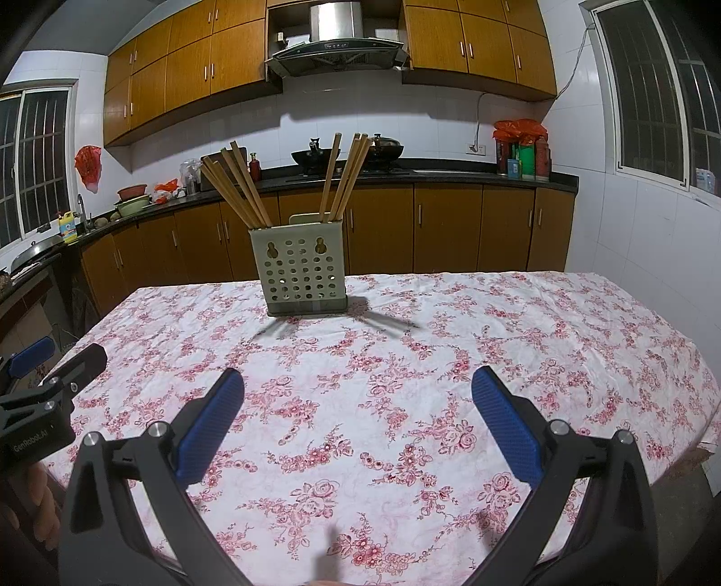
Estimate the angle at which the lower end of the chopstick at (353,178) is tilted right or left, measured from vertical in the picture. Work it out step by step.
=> Ends: lower (337,221); upper (369,136)
Result: 21° left
